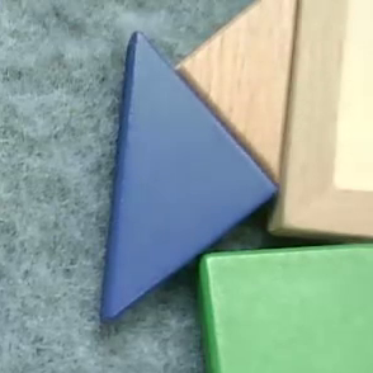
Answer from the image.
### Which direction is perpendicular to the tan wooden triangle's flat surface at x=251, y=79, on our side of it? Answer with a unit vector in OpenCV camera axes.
[0.25, -0.26, -0.93]

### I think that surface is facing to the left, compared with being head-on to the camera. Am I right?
nope

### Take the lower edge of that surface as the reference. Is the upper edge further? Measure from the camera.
yep

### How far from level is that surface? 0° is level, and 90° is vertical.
1°

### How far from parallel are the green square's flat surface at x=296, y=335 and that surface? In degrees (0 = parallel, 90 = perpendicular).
14°

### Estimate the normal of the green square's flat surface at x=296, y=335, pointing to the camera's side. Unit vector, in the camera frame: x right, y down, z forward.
[0.02, -0.36, -0.93]

